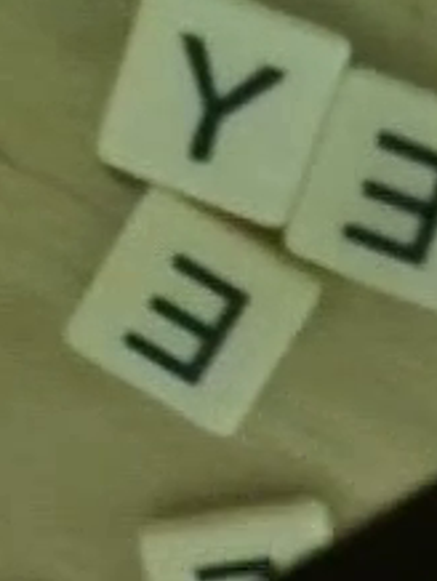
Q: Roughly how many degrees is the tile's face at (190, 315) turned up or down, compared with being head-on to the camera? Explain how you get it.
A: Normal (right, down, forward): [-0.25, 0.37, -0.90]
Result: 23° down
